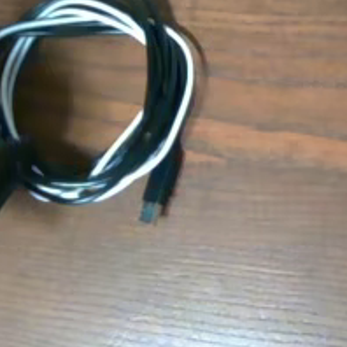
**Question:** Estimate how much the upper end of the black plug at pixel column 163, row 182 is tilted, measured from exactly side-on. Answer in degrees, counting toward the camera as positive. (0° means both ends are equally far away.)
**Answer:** -2

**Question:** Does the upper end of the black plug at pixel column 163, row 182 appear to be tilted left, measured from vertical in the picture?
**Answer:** Nope

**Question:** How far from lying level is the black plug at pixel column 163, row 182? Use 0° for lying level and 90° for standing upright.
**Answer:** 5 degrees

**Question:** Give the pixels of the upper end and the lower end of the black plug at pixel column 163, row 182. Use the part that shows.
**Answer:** column 181, row 142 and column 145, row 223

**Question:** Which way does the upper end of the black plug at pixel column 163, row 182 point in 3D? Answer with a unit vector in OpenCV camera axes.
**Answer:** x=0.40, y=-0.91, z=0.06

